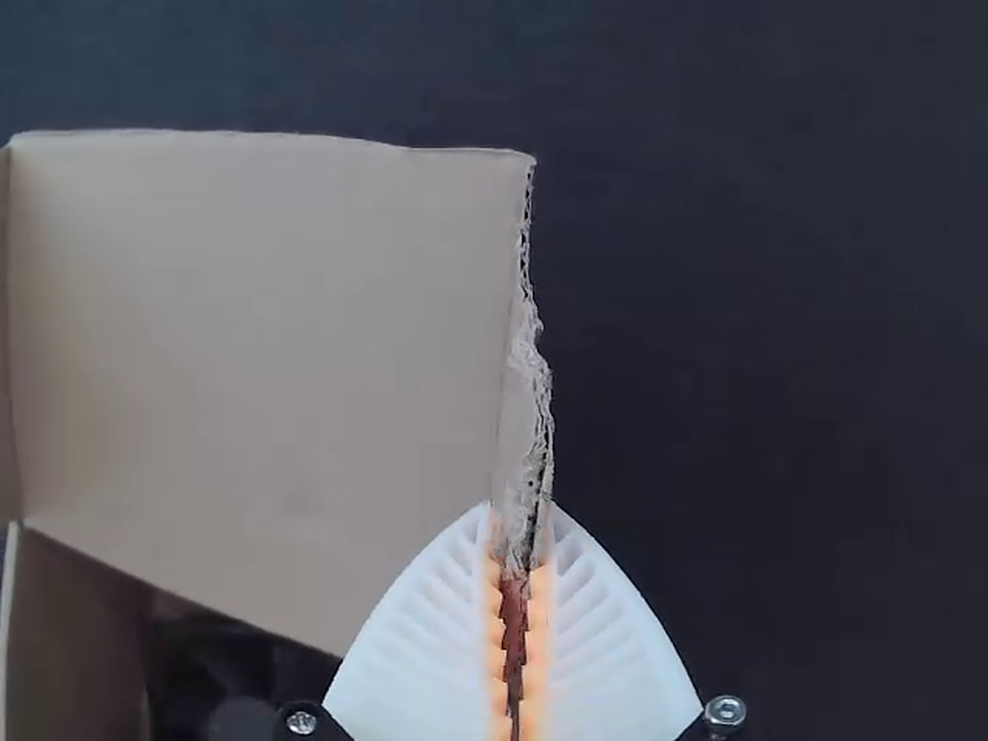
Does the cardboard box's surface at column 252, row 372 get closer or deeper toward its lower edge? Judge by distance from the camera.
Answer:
Deeper.
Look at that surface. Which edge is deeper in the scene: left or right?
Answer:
Left.
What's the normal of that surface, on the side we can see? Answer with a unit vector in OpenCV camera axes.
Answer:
x=-0.30, y=0.20, z=-0.93
